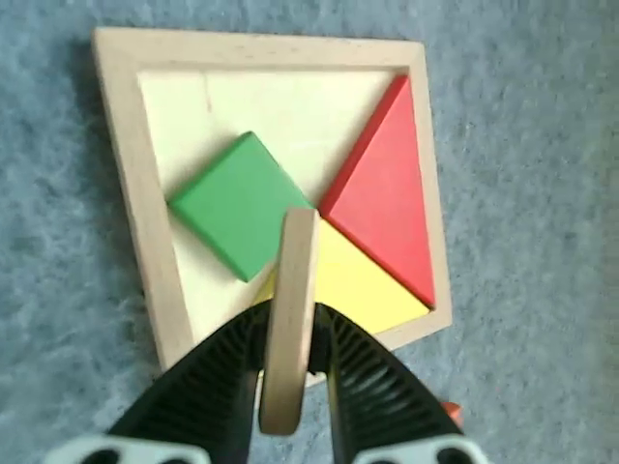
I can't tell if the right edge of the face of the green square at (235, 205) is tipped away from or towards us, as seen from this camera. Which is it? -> Away from us.
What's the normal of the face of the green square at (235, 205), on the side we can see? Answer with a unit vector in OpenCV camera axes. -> x=0.54, y=0.07, z=-0.84
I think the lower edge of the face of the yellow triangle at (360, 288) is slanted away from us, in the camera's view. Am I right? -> Yes.
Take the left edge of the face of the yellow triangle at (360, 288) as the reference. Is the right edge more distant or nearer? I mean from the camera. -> More distant.
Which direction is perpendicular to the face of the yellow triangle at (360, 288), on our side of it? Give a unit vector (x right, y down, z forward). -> x=0.54, y=0.08, z=-0.84
